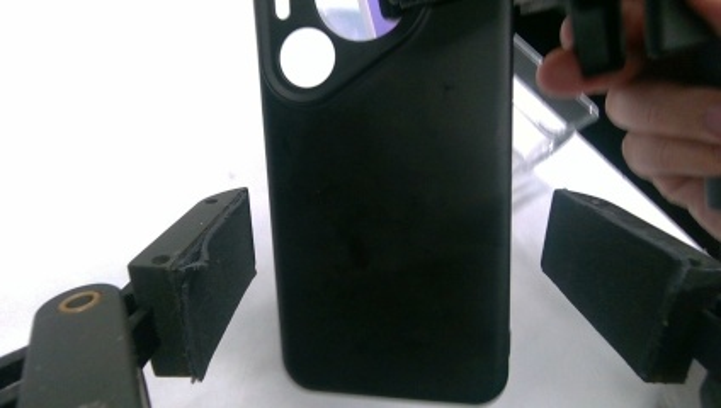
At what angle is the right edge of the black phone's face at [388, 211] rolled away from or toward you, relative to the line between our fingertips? Toward by 9°
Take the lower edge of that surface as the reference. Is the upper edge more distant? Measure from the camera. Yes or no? No
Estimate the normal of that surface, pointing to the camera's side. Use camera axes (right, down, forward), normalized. x=-0.16, y=0.14, z=-0.98
